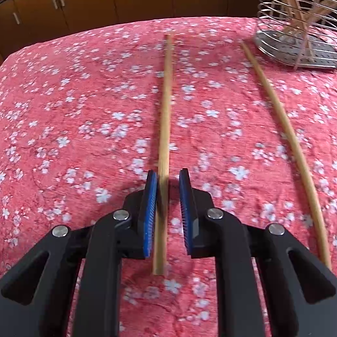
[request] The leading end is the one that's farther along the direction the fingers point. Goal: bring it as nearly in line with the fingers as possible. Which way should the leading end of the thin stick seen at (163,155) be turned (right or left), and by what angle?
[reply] Turn it 2° left
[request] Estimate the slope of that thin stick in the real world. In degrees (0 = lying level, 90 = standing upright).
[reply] 0°
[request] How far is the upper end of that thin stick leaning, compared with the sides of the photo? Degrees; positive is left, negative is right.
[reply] -3
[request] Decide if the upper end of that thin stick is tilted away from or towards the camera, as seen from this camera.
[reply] Away
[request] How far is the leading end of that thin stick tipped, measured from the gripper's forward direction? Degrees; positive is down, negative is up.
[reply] -37
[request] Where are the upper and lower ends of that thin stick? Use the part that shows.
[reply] (169,34) and (158,275)
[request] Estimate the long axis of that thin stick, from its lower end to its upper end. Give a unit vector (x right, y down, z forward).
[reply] [0.03, -0.90, 0.44]
